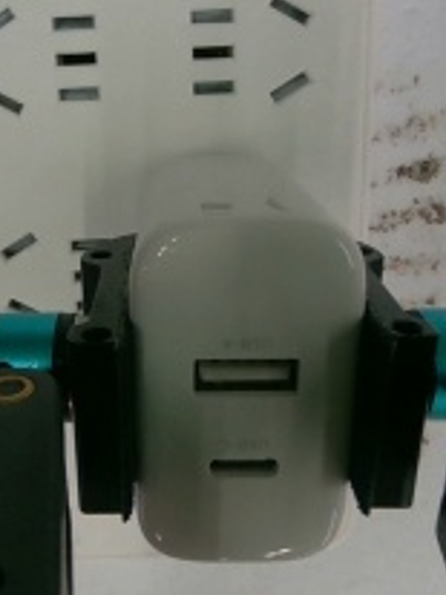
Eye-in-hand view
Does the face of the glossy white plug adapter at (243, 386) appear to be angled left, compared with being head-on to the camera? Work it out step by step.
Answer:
Normal (right, down, forward): [0.11, 0.34, -0.94]
Result: Nope.
